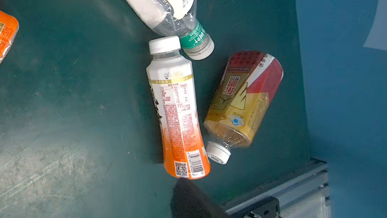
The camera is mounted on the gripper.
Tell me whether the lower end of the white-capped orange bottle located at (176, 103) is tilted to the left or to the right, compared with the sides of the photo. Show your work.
Ends: lower (187, 178); upper (165, 37)
Result: to the right
